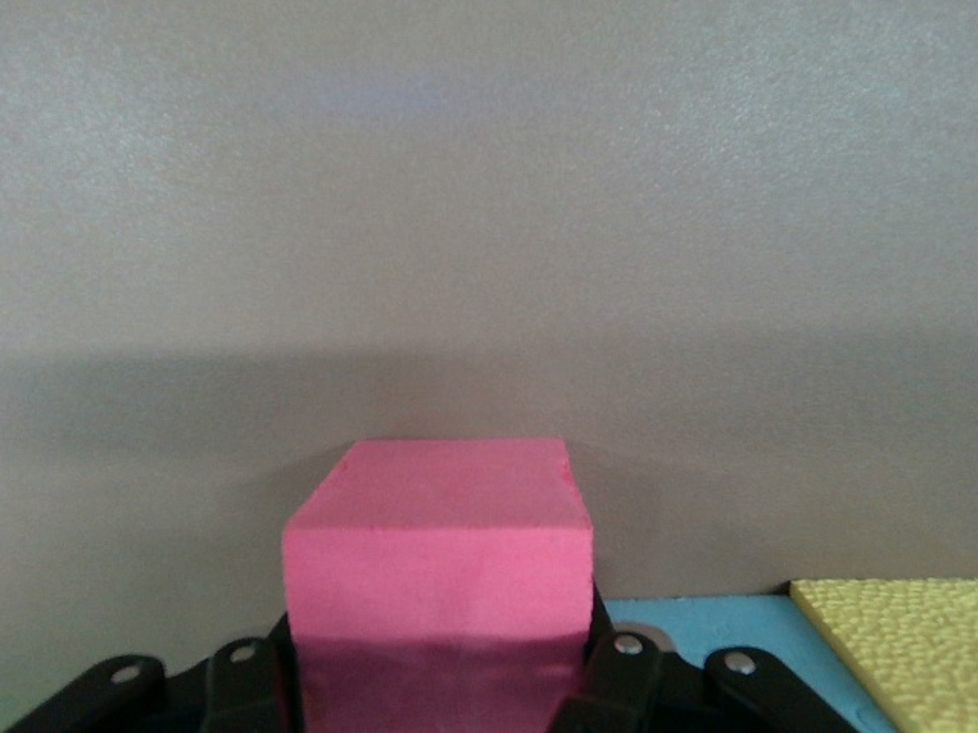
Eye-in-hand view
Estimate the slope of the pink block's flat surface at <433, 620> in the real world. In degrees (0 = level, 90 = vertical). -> 4 degrees
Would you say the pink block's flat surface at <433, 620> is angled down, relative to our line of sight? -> Yes
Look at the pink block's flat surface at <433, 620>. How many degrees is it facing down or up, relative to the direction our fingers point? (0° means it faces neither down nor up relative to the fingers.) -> 2 degrees down
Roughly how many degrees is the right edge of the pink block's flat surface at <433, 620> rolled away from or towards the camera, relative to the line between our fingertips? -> 1 degree towards
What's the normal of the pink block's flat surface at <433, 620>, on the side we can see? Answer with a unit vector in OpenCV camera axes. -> (-0.01, 0.14, -0.99)
